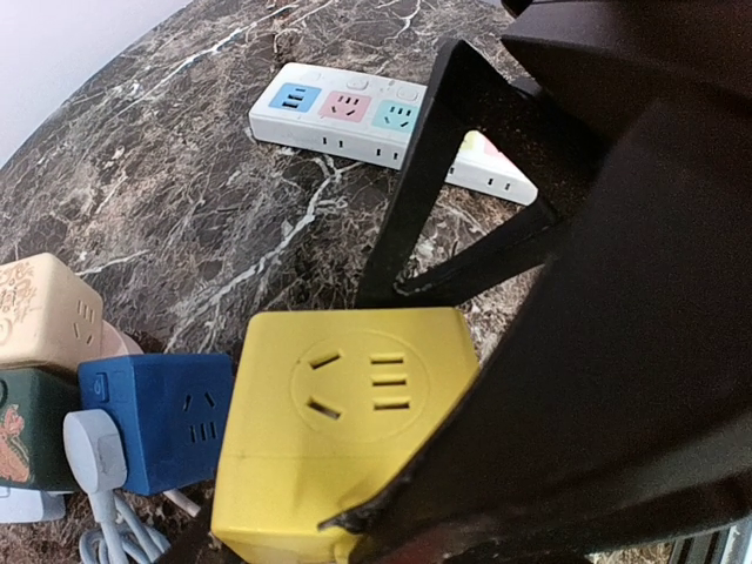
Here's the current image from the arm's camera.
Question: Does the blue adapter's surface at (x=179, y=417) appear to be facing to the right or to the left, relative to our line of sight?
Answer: To the right.

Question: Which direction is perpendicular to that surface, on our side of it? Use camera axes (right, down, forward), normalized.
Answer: (0.89, -0.21, -0.40)

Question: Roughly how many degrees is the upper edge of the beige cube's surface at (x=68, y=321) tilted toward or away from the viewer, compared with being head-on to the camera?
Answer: Away from the viewer by 12°.

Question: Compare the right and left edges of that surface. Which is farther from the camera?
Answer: The right edge.

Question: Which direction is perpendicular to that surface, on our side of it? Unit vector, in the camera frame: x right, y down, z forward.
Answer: (0.99, -0.17, 0.04)

